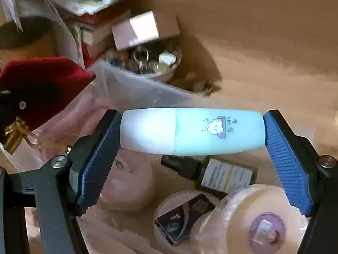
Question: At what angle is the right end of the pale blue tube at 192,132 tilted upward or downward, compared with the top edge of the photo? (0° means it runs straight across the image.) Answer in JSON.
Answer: {"direction": "down", "degrees": 1}

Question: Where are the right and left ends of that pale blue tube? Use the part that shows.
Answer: 265,132 and 119,128

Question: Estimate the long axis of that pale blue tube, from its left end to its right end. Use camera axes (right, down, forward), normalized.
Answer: x=0.99, y=0.04, z=-0.13

